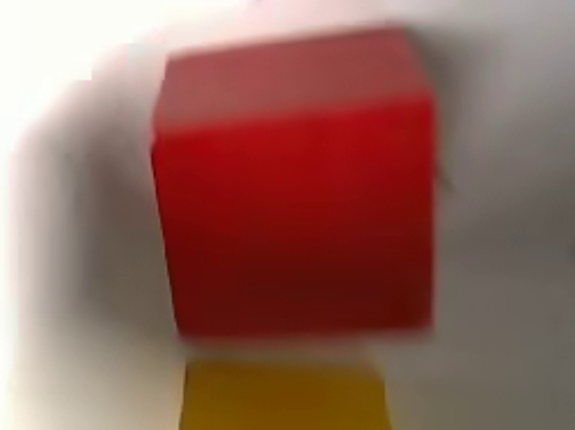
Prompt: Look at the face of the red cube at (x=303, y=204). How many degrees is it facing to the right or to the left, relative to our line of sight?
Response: 3° right

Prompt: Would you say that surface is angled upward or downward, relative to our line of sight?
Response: down

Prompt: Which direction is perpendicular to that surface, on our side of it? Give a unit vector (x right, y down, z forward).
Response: (0.04, 0.44, -0.90)

